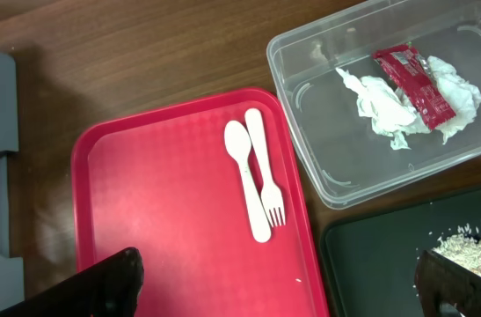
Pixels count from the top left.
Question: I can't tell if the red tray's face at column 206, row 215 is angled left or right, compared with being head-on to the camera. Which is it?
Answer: Left

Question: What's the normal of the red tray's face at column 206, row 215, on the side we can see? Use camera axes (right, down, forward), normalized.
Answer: (-0.23, -0.19, -0.95)

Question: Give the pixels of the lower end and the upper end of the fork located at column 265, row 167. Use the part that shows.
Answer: column 278, row 226 and column 251, row 108

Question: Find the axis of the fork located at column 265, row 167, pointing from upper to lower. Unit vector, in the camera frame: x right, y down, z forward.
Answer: (0.20, 0.95, -0.24)

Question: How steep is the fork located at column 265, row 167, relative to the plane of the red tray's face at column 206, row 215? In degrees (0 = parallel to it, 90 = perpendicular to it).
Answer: 0°

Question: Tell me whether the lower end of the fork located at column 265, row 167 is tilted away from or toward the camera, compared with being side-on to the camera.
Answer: Toward

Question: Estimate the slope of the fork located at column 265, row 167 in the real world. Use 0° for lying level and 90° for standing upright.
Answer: 0°

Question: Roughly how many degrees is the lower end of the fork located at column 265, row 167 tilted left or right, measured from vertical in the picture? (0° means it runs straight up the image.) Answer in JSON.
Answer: {"direction": "right", "degrees": 13}

